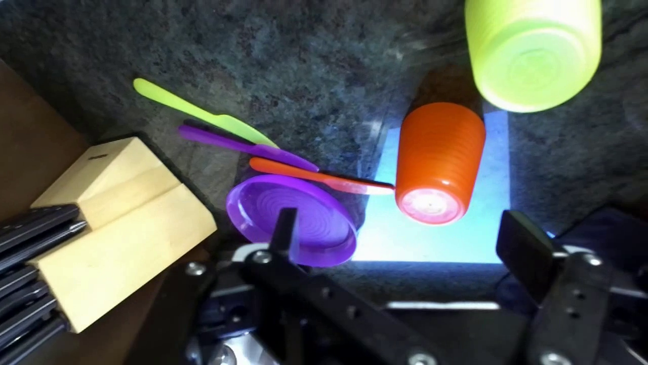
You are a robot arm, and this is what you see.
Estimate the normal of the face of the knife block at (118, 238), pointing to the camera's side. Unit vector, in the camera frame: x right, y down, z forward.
x=0.84, y=-0.15, z=-0.52
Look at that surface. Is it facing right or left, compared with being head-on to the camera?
right
